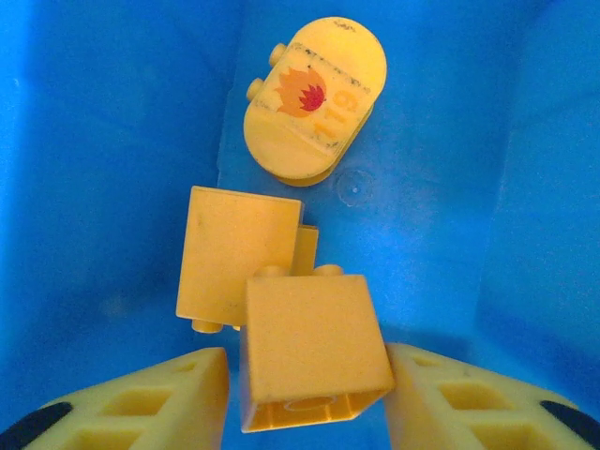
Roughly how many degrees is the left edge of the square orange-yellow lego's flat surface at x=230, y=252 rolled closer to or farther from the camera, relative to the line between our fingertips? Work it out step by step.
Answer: Normal (right, down, forward): [0.05, -0.03, -1.00]
Line between the fingertips: [1.00, -0.02, -0.01]
Result: closer by 3 degrees
